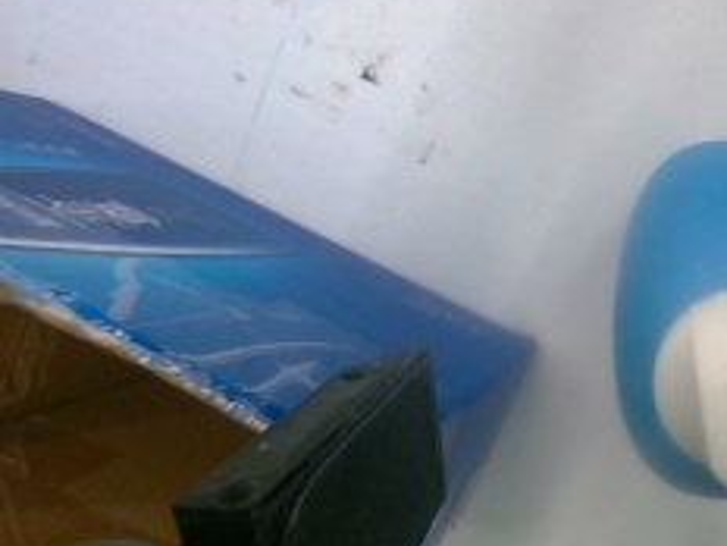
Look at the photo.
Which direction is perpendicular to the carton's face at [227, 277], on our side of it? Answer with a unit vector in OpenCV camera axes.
x=0.39, y=-0.89, z=-0.24
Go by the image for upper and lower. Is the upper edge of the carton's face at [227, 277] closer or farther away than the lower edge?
Farther away
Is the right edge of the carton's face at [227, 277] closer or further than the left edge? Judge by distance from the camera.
Further
